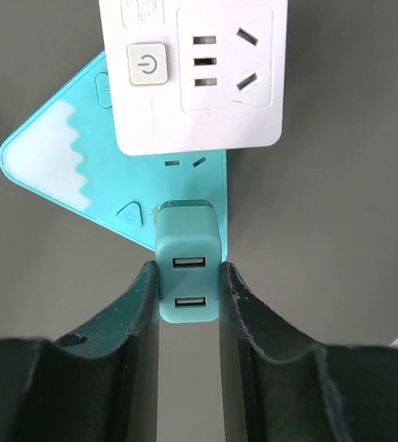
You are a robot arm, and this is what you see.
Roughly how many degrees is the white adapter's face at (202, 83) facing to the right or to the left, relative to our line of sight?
7 degrees to the right

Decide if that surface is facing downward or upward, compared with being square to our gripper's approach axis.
upward

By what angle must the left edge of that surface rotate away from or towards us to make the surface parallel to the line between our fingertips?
turn it 7 degrees away from us

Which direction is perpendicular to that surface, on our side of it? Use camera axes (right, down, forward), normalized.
(0.12, 0.41, -0.91)

